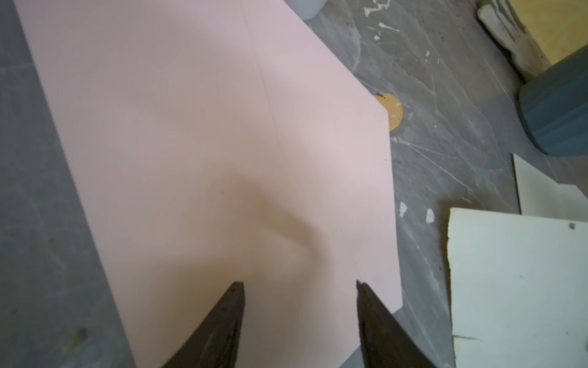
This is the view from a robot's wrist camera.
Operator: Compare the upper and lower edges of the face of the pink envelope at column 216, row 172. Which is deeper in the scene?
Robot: Upper.
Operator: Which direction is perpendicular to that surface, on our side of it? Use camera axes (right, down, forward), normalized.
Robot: [0.40, -0.20, -0.89]
